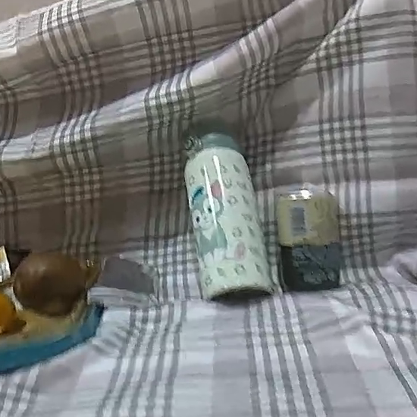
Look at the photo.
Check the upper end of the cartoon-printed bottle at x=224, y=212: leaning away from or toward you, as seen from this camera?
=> away
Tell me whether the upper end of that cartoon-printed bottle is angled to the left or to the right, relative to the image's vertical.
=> left
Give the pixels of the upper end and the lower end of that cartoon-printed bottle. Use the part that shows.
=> x=204, y=127 and x=241, y=297
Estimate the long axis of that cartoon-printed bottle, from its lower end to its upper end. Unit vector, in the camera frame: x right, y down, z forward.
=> (-0.16, -0.85, 0.51)
